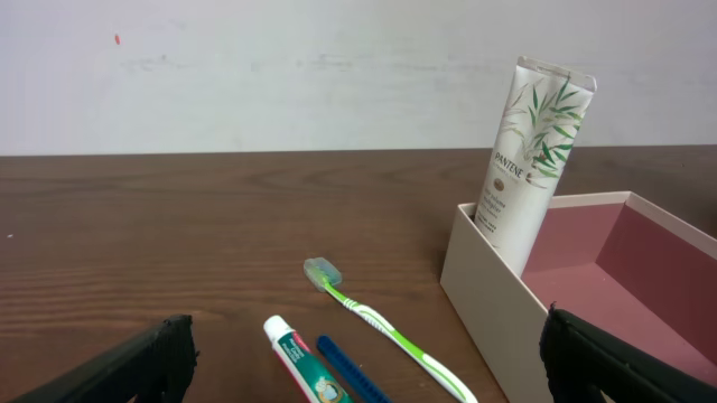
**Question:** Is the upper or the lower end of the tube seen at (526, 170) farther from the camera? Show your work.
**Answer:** Ends: lower (497, 269); upper (558, 60)
Axis, upper to lower (right, down, forward): x=-0.10, y=0.92, z=0.39
Result: lower

